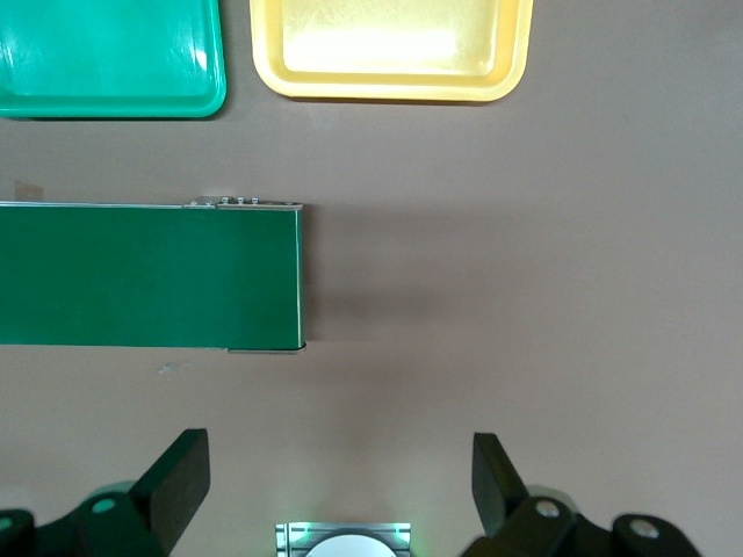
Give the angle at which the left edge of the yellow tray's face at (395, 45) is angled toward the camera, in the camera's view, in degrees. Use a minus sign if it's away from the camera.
4
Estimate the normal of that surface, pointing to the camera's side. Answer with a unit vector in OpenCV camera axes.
(0.02, 0.30, -0.95)
